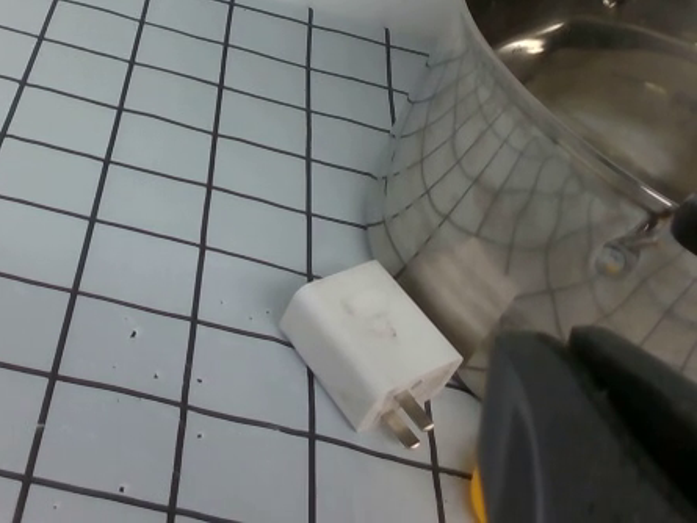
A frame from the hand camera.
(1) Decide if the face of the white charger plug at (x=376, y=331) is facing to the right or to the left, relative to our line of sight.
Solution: to the right
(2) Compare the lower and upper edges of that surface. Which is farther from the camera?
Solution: the upper edge
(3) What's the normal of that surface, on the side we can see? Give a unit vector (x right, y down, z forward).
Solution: [0.34, -0.69, -0.64]
